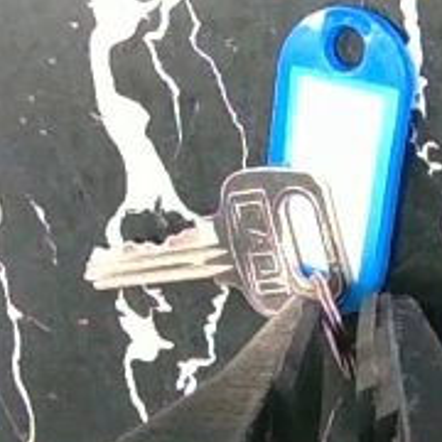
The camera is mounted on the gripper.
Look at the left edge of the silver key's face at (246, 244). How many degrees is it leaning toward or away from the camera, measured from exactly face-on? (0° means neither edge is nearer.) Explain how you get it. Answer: Normal (right, down, forward): x=-0.57, y=0.31, z=-0.76
Result: Away by 36°.
